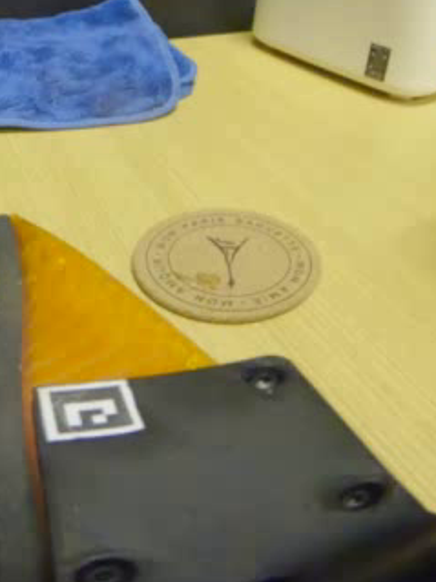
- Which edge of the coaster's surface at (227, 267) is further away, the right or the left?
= Right.
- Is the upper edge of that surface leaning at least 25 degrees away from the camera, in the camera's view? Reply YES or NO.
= YES
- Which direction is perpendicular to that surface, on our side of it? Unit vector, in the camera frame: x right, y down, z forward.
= [0.19, -0.68, -0.71]
